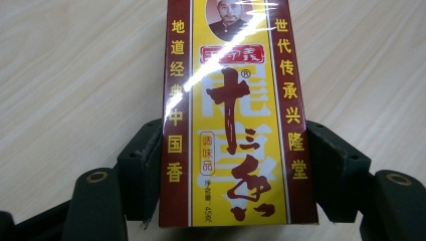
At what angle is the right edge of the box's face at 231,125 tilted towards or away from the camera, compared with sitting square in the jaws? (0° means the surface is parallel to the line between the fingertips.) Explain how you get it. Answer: Normal (right, down, forward): x=0.00, y=-0.26, z=-0.97
Line between the fingertips: x=1.00, y=0.00, z=0.00
Result: 0 degrees
